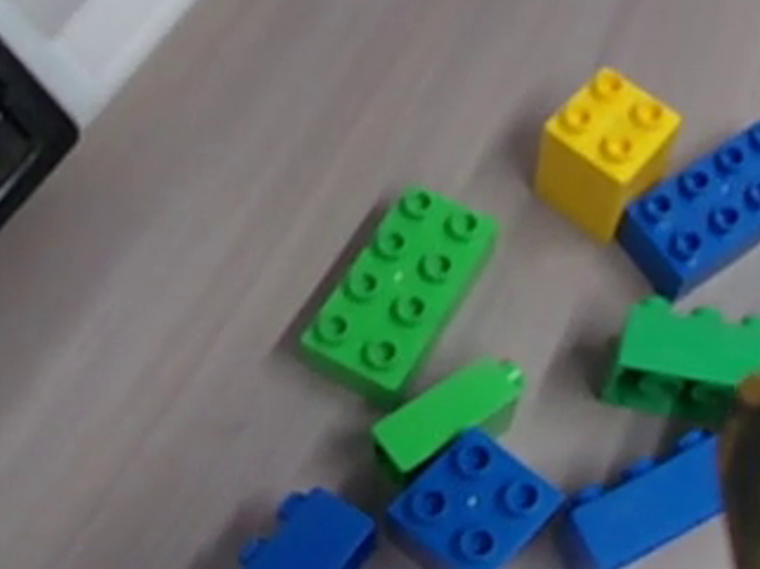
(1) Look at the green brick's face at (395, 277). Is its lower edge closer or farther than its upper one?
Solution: closer
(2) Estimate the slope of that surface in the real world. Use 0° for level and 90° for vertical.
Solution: 1°
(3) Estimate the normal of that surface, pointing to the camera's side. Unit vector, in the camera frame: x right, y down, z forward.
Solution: (-0.03, -0.43, -0.90)
